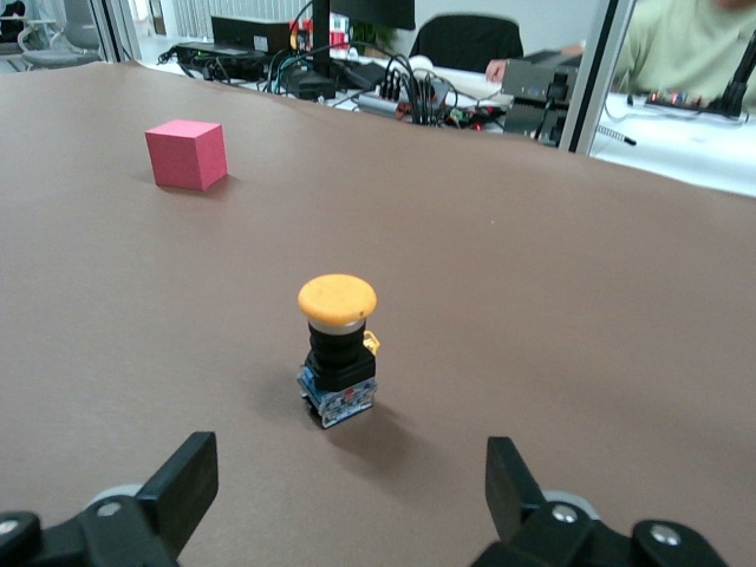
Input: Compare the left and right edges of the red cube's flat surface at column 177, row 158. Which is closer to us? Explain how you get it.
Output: Normal (right, down, forward): x=-0.21, y=0.51, z=-0.83
Result: right
